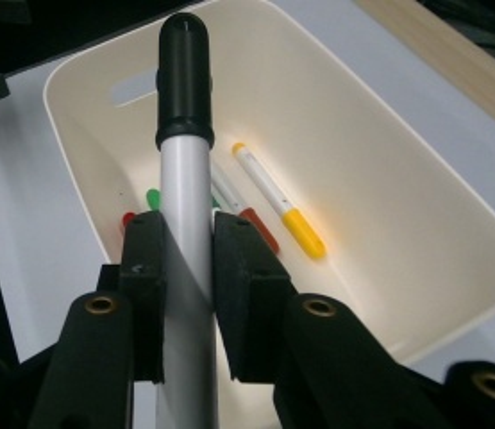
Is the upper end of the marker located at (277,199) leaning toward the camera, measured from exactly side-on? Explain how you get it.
Ends: upper (235,144); lower (321,256)
Axis, lower to upper (right, down, forward): [-0.53, -0.77, 0.35]
Result: No
